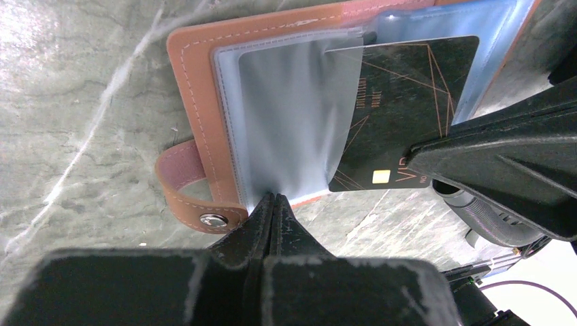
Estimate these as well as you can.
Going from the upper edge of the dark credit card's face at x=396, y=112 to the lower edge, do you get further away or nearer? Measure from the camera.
further away
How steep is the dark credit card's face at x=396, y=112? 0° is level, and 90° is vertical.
27 degrees
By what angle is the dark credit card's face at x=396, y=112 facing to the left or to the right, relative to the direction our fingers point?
to the left by 3 degrees
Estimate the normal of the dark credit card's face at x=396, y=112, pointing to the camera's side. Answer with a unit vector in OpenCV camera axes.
(-0.06, 0.73, -0.68)
